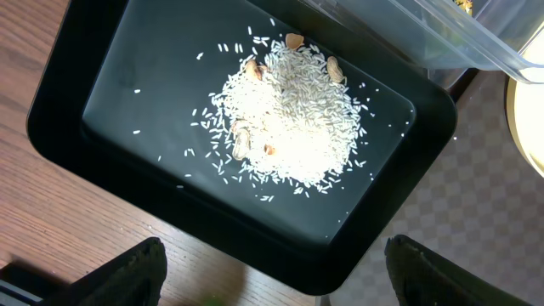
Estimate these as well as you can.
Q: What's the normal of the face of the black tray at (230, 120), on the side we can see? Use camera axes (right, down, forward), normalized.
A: (-0.04, 0.23, -0.97)
